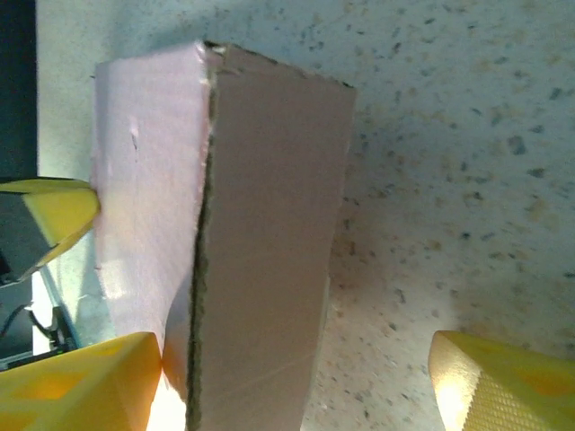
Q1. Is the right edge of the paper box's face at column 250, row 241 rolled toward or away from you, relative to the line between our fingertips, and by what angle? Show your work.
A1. Normal (right, down, forward): (0.60, 0.28, -0.75)
Line between the fingertips: (1.00, -0.01, -0.01)
Result: Away from me by 37°.

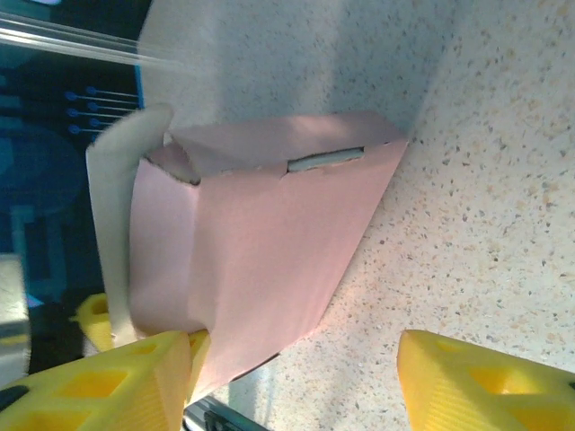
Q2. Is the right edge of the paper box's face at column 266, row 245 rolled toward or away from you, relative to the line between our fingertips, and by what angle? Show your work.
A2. Normal (right, down, forward): (0.63, 0.57, -0.53)
Line between the fingertips: (1.00, -0.01, -0.01)
Result: Away from me by 39°.

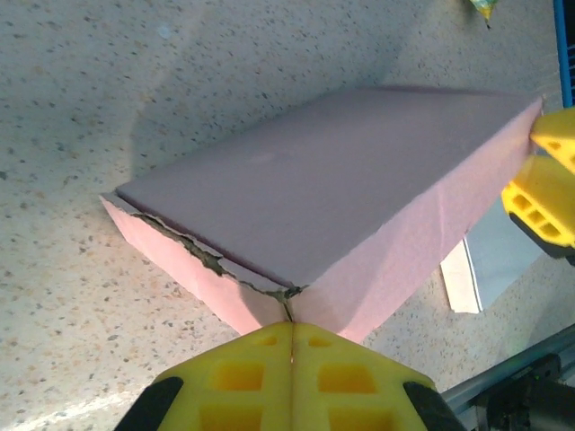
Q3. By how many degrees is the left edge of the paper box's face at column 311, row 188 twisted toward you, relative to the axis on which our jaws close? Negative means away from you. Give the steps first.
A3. Normal (right, down, forward): (-0.15, -0.85, -0.51)
Line between the fingertips: (1.00, 0.00, -0.02)
Result: -8

